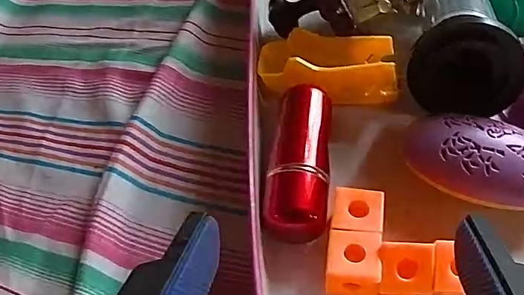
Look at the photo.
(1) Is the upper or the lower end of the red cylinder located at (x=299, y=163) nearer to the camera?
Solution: The lower end.
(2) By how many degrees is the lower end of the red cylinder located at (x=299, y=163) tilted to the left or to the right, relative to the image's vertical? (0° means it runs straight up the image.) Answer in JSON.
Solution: {"direction": "left", "degrees": 5}
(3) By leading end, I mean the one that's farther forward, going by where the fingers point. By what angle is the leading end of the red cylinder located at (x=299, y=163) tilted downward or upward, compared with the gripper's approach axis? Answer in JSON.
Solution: {"direction": "up", "degrees": 34}
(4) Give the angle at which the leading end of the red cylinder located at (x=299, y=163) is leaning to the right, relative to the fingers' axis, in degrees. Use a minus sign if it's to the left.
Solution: 2
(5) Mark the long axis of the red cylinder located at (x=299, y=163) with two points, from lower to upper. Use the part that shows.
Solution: (x=292, y=243) and (x=307, y=84)
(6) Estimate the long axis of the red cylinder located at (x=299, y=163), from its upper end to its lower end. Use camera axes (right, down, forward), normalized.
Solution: x=-0.13, y=0.82, z=-0.56
